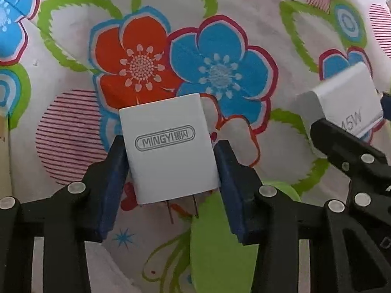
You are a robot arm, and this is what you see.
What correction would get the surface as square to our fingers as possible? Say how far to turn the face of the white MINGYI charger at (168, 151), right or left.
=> Turn it 1 degree right
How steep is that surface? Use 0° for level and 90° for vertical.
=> 2 degrees
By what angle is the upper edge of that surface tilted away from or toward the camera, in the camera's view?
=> 3 degrees toward the camera
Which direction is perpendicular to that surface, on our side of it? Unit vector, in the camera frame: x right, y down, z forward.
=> [0.11, 0.04, -0.99]
